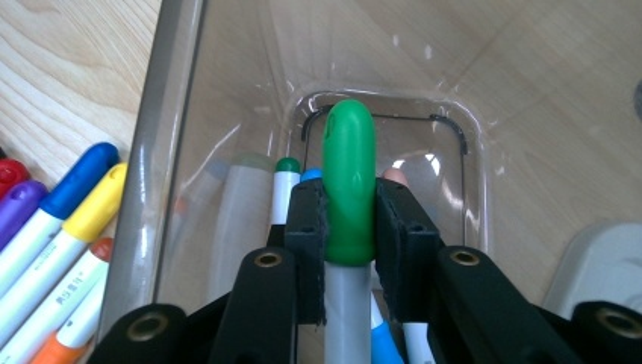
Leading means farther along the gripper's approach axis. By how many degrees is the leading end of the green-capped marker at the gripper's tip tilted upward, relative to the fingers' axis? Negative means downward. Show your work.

Ends: upper 353,100; lower 349,264
Axis, lower to upper (right, down, forward): (0.04, -0.98, 0.22)
Fingers: (-0.01, -0.31, 0.95)
Result: 60

